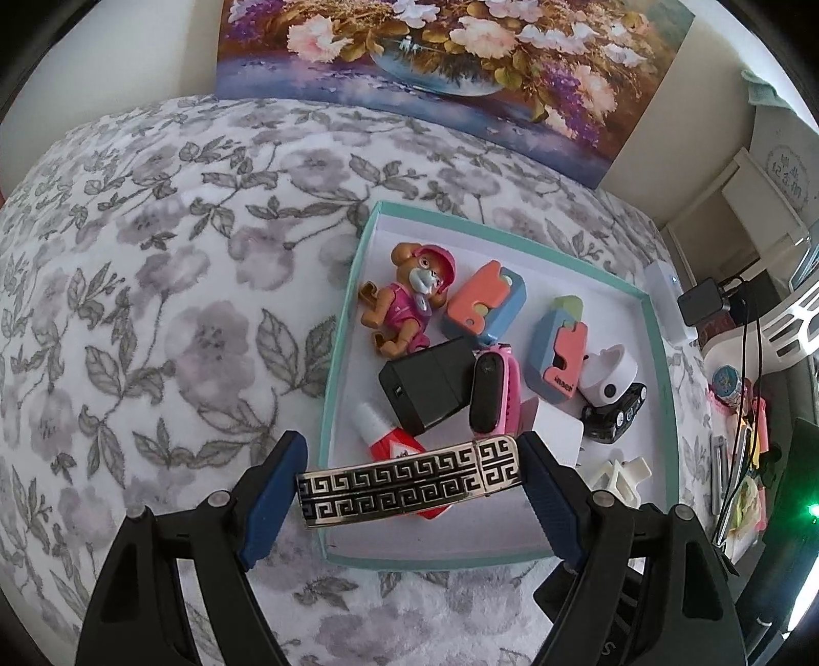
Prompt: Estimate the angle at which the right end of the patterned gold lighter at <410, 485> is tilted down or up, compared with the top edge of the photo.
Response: Up by 12 deg

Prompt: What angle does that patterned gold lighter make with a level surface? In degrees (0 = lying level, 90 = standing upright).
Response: 10 deg

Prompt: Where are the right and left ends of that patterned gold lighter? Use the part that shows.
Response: <520, 456> and <299, 504>

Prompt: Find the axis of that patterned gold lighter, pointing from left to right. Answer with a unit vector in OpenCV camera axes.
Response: [0.97, -0.17, 0.14]

